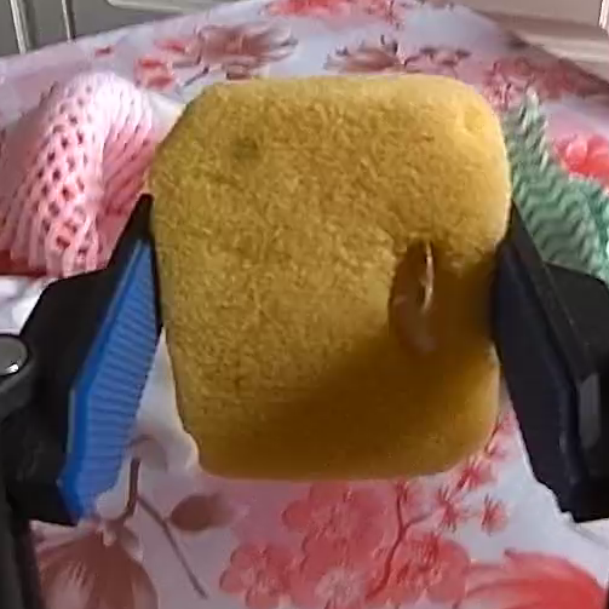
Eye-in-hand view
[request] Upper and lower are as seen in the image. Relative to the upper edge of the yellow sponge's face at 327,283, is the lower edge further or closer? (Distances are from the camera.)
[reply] Further.
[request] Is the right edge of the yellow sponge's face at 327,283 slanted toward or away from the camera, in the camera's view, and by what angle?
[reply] Toward by 2°.
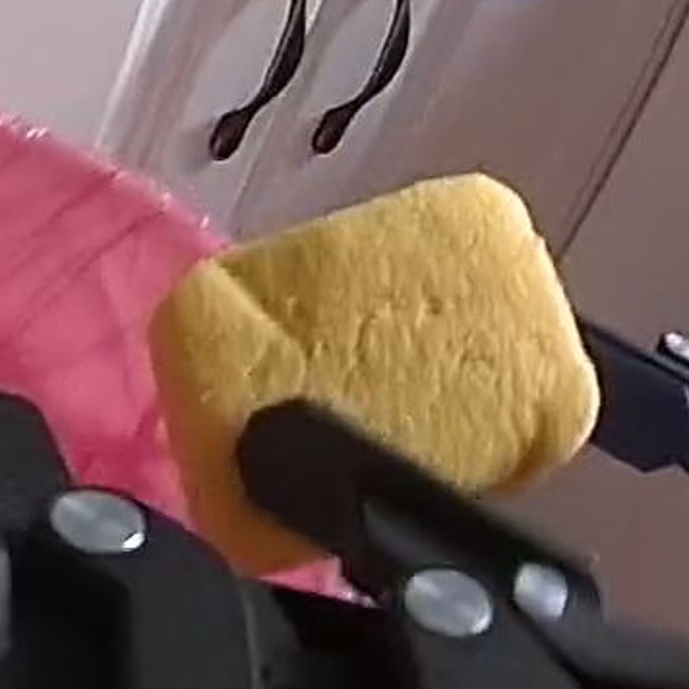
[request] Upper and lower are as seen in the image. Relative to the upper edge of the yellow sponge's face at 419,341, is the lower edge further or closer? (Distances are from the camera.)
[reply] Closer.
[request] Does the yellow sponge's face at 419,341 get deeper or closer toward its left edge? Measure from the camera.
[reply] Closer.
